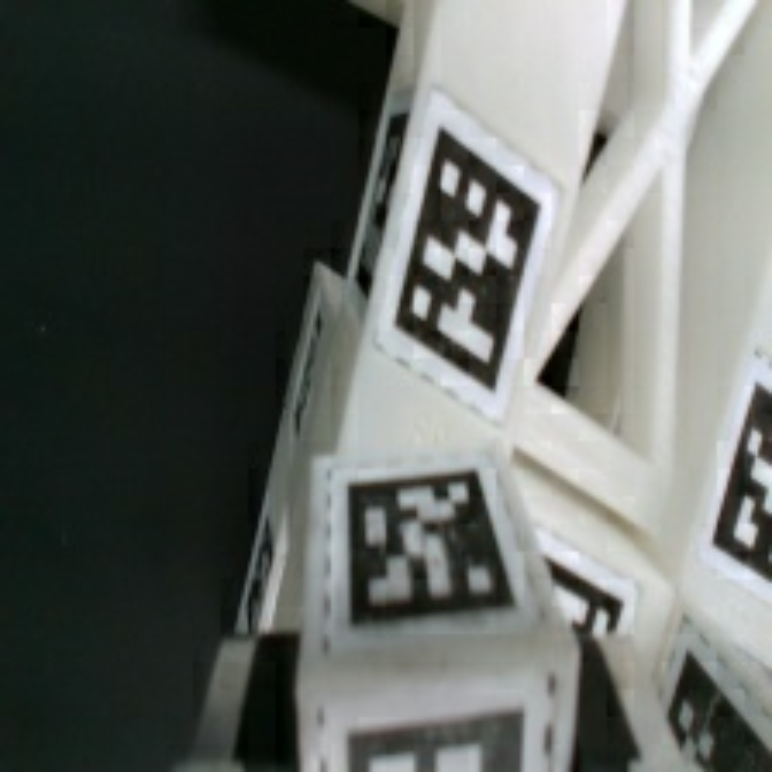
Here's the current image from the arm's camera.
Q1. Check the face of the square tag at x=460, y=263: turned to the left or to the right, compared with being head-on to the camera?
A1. to the right

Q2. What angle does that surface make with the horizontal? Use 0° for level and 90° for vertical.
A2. 4°

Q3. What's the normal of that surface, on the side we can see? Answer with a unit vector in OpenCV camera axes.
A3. x=0.13, y=0.22, z=-0.97

